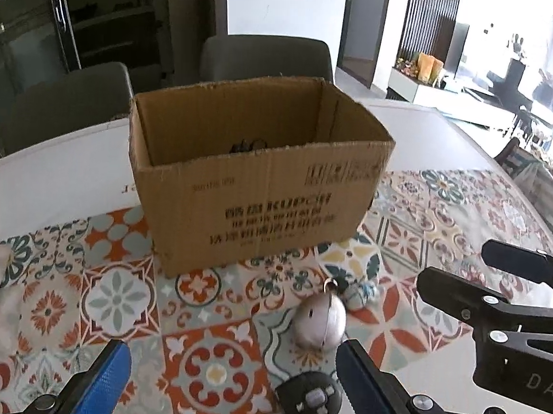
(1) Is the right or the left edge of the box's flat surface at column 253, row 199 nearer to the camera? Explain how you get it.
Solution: Normal (right, down, forward): (0.31, 0.71, -0.63)
Result: the left edge
